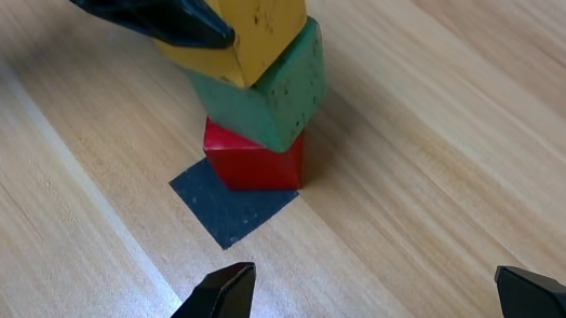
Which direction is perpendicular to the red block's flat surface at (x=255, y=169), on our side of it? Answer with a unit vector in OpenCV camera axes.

x=-0.07, y=0.83, z=-0.55

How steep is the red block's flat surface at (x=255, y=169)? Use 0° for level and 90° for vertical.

88 degrees

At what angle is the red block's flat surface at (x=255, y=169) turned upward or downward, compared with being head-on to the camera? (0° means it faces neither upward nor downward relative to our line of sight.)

58 degrees down

